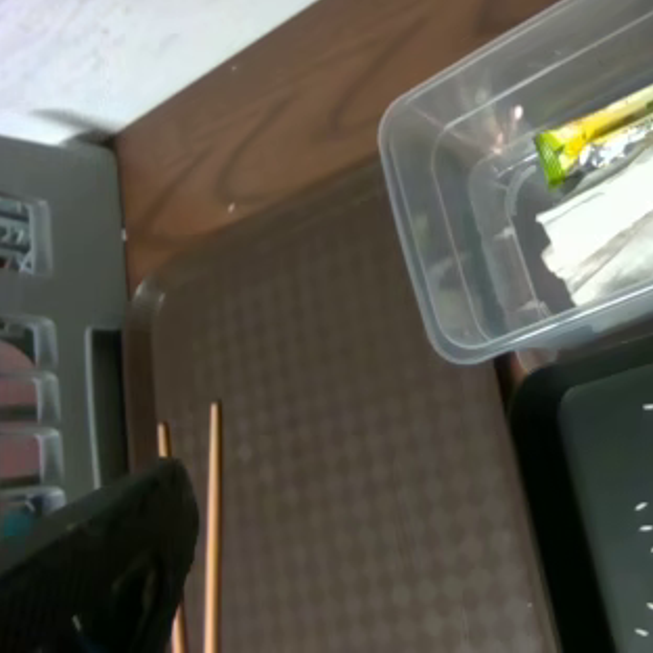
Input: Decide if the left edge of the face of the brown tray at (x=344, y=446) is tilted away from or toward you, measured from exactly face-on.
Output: Away
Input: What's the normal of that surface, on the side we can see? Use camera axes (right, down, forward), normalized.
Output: (-0.66, -0.11, -0.75)
